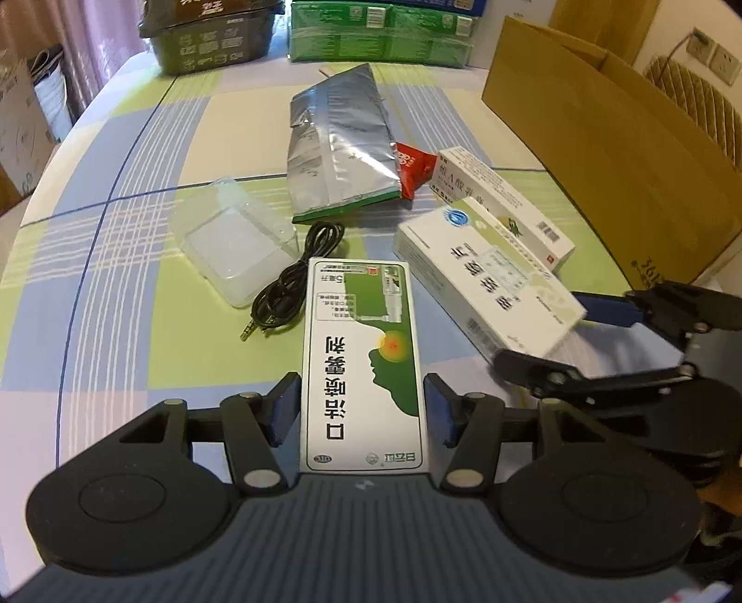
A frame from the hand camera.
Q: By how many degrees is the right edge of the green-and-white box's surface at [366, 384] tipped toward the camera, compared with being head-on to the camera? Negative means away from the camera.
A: -5
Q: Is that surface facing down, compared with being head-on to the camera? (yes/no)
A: No
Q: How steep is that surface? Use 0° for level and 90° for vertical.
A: 7 degrees
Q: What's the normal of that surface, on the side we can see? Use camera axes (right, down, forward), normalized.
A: (0.09, -0.59, -0.80)
